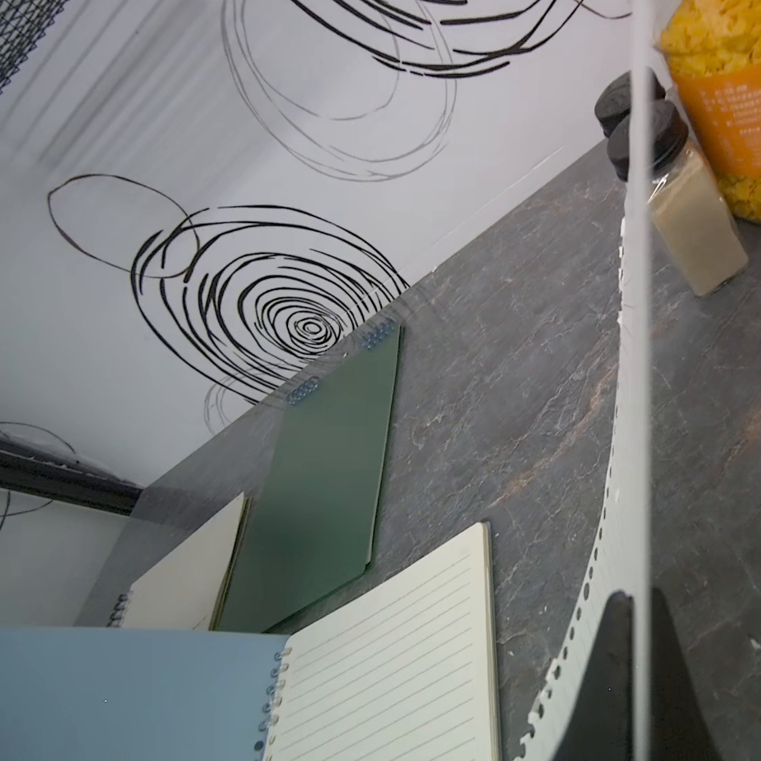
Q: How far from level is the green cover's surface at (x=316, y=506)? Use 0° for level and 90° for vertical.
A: 0°
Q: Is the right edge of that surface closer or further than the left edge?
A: closer
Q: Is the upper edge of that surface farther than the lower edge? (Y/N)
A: Y
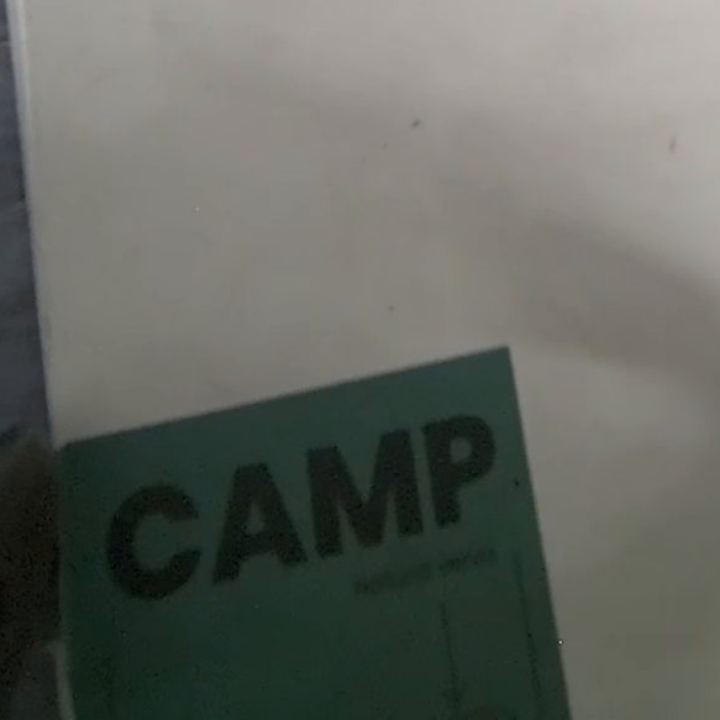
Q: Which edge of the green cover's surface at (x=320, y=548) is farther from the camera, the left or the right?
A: right
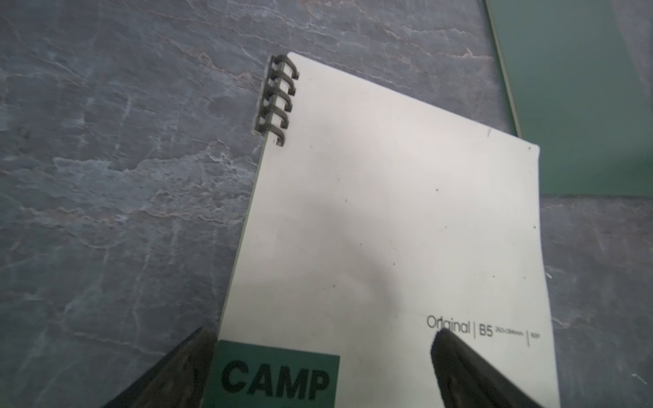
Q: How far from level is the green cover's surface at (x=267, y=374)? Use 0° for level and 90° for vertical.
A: 5°
